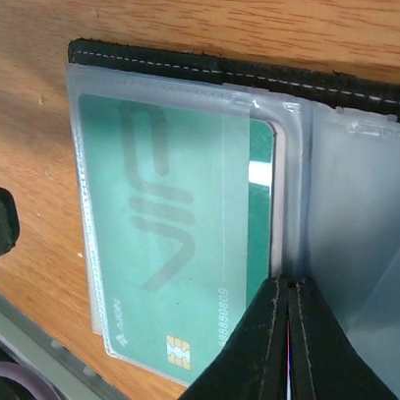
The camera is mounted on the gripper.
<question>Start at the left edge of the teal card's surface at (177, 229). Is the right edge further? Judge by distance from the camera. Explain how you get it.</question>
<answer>Normal (right, down, forward): x=-0.58, y=0.38, z=-0.73
Result: no</answer>
